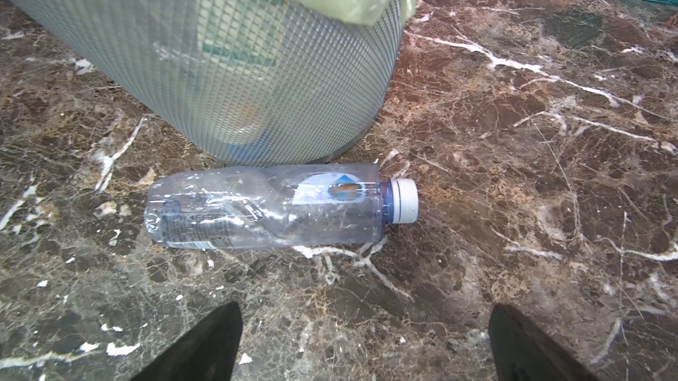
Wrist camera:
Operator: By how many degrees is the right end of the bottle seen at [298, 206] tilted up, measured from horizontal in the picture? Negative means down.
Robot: 3
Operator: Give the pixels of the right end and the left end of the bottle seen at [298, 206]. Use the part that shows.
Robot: [418, 200] and [144, 215]
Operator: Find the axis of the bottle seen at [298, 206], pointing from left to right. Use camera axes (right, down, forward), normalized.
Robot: [1.00, -0.04, -0.01]
